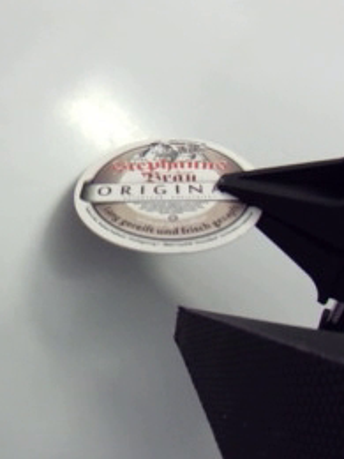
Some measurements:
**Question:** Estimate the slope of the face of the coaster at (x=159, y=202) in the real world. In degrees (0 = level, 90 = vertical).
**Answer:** 32 deg

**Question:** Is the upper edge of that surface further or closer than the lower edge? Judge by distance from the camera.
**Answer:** Further

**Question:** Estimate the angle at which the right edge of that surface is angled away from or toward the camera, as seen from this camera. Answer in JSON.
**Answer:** {"direction": "away", "degrees": 2}

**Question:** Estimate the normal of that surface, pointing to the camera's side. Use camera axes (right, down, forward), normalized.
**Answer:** (0.07, -0.46, -0.89)

